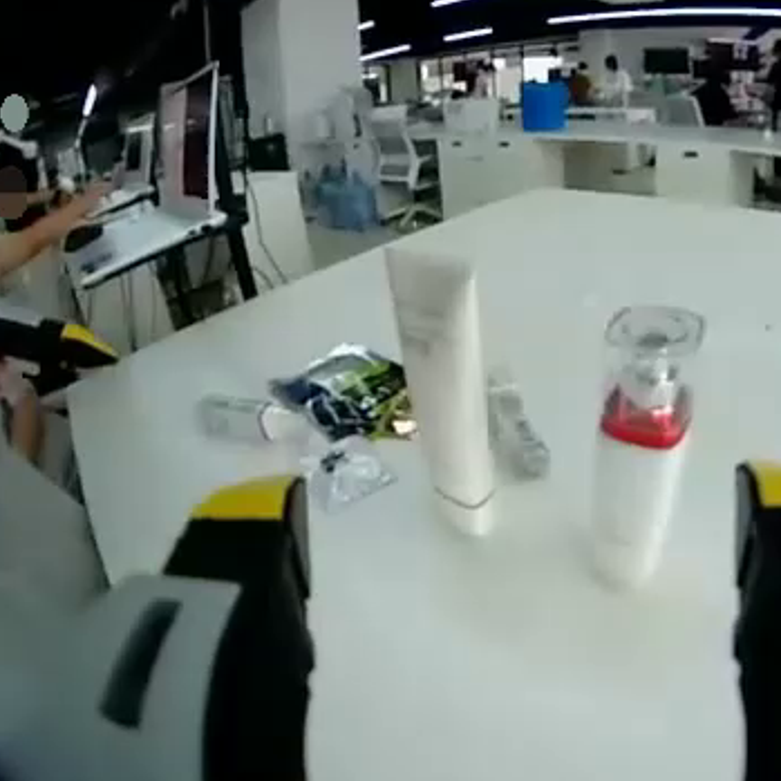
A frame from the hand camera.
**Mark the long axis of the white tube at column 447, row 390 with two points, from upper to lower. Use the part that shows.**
column 425, row 242 and column 475, row 535

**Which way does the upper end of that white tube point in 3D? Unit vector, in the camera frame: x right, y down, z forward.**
(-0.18, -0.85, -0.50)

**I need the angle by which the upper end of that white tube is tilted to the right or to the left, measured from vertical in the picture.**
10 deg to the left

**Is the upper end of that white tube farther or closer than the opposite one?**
closer

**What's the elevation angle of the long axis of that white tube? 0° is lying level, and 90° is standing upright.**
87 deg

